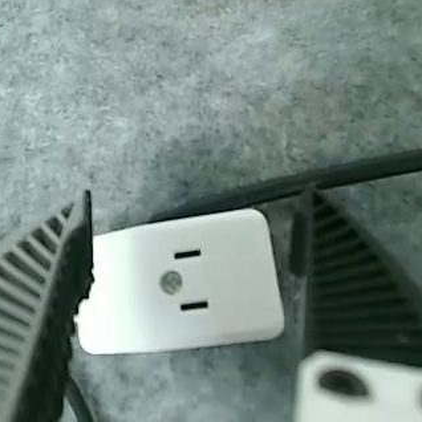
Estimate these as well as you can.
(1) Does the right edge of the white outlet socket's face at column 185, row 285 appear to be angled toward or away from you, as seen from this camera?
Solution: toward me
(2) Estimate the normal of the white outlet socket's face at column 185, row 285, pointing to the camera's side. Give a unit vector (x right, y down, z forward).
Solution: (-0.14, -0.13, -0.98)
